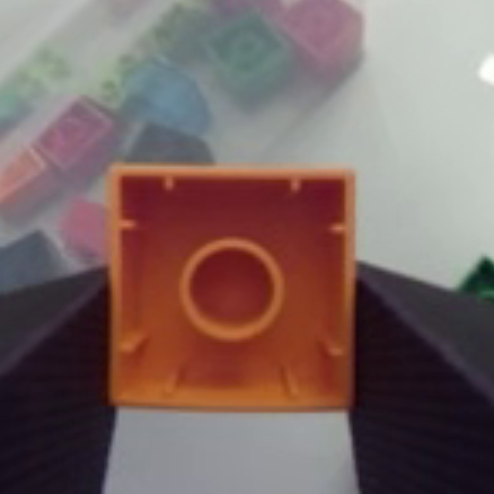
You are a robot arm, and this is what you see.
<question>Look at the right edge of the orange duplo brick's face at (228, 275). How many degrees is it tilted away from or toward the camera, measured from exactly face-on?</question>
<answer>2 degrees toward</answer>
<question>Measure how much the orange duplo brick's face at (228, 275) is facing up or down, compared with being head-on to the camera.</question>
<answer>6 degrees down</answer>
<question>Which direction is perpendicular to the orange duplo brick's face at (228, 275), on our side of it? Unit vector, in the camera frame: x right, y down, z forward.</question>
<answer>(-0.01, 0.07, -1.00)</answer>
